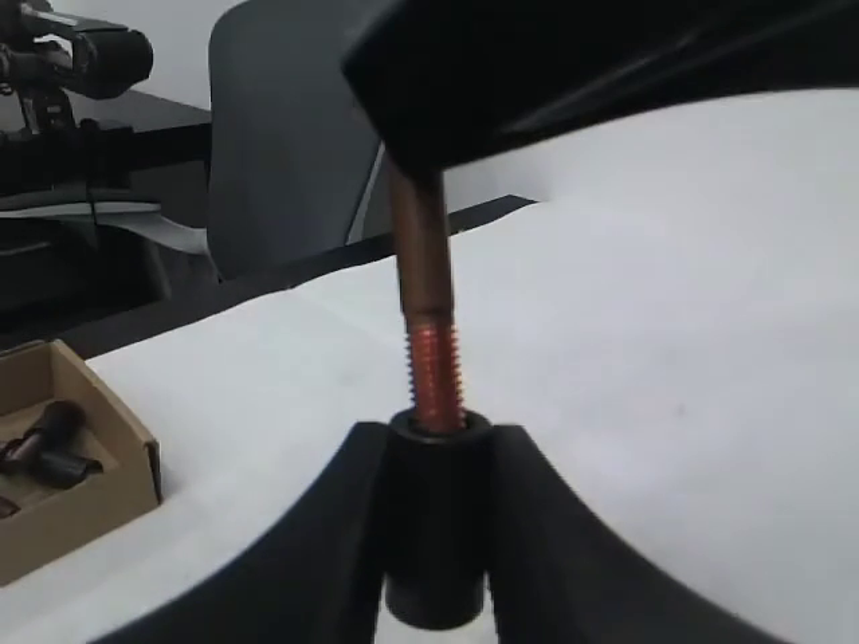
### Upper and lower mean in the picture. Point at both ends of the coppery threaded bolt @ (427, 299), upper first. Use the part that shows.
(412, 164) and (442, 433)

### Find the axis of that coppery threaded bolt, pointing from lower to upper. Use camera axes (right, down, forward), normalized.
(-0.11, -0.99, -0.07)

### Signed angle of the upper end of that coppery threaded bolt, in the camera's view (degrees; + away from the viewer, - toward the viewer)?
-2

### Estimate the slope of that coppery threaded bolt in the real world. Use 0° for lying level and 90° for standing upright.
66°.

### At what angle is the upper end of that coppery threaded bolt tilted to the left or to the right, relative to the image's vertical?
6° left.

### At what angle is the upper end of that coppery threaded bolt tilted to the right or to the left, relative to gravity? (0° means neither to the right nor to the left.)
6° left.

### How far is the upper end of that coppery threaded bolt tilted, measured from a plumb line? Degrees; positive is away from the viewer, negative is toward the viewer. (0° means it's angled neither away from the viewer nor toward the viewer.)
24

